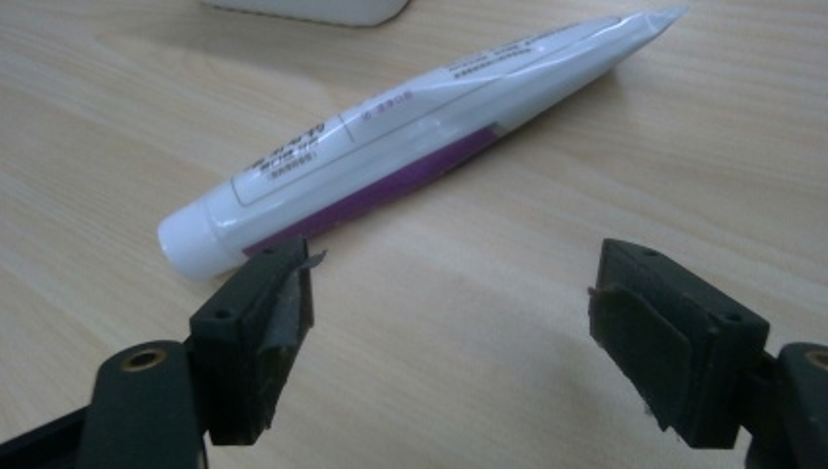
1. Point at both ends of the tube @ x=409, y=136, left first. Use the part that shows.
x=166, y=255 and x=682, y=3
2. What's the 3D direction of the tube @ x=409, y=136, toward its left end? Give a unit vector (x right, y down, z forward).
x=-0.90, y=0.44, z=-0.01
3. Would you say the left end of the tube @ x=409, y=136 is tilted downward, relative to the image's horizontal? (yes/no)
yes
